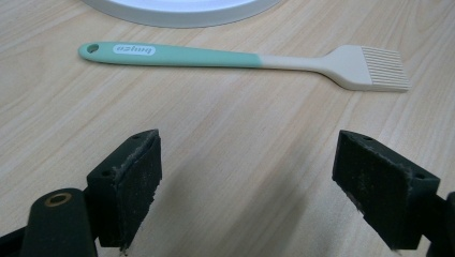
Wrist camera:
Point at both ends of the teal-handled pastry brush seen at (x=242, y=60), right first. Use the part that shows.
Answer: (x=414, y=72) and (x=79, y=50)
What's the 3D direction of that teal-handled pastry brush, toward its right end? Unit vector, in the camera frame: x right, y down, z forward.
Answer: x=1.00, y=0.04, z=0.06
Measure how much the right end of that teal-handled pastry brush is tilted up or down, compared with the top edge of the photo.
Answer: 4° down
